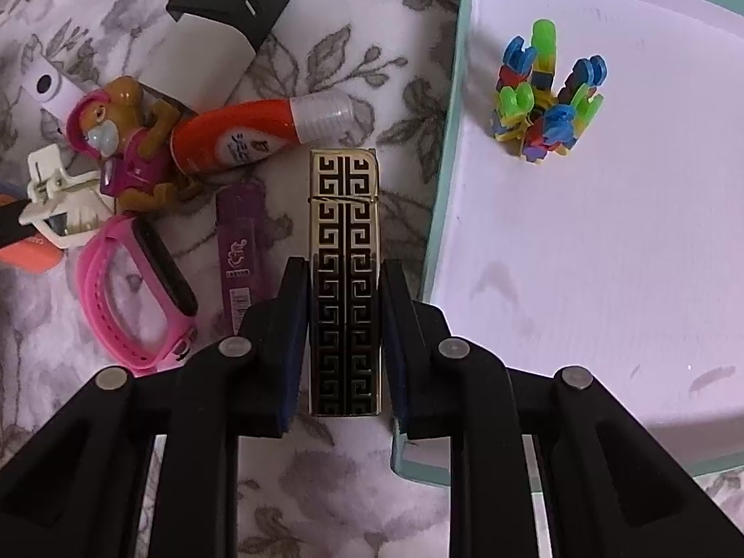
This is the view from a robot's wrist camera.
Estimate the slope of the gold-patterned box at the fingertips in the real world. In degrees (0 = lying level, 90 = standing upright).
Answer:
5 degrees
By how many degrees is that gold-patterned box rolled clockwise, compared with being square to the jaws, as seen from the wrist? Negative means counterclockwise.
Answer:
-1
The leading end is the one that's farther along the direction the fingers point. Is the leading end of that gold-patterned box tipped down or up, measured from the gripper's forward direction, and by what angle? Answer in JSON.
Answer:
{"direction": "up", "degrees": 61}
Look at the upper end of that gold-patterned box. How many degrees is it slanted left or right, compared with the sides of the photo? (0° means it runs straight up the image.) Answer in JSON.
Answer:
{"direction": "left", "degrees": 1}
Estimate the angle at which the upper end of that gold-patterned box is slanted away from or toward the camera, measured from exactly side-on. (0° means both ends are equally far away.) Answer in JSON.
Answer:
{"direction": "toward", "degrees": 3}
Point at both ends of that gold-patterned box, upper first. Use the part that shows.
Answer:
341,149 and 345,415
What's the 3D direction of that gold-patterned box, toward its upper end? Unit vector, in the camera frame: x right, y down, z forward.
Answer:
[-0.02, -1.00, -0.03]
